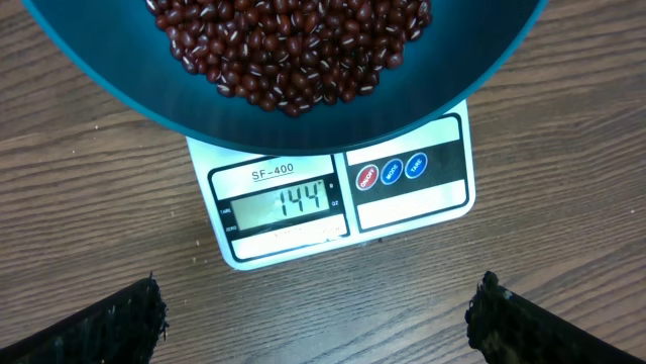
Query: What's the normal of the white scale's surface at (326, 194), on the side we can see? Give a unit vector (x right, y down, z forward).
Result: [0.10, 0.22, -0.97]
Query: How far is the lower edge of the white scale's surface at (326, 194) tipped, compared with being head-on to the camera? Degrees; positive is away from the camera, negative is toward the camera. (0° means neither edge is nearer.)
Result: 15
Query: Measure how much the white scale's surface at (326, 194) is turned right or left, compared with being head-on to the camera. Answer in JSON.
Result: {"direction": "right", "degrees": 7}
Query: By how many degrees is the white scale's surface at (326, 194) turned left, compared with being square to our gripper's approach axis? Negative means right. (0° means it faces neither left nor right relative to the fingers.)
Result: -6
